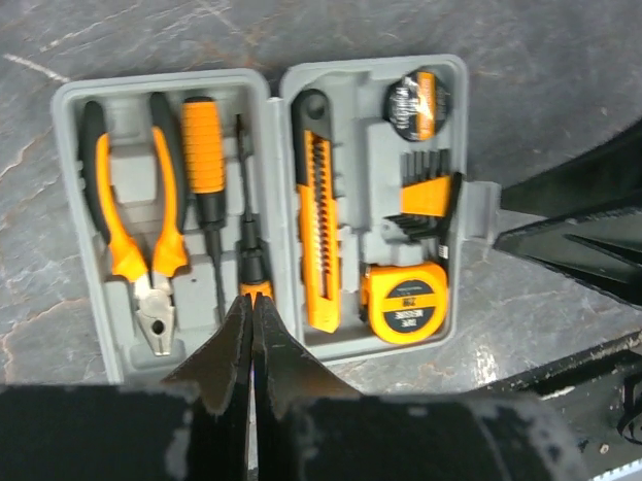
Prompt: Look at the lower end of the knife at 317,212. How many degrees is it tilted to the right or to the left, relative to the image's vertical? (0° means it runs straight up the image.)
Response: 4 deg right

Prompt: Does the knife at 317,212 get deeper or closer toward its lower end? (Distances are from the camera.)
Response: deeper

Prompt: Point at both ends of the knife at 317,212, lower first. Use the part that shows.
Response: 325,332 and 308,89

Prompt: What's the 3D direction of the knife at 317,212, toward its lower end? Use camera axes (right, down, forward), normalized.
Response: x=0.07, y=0.96, z=0.26

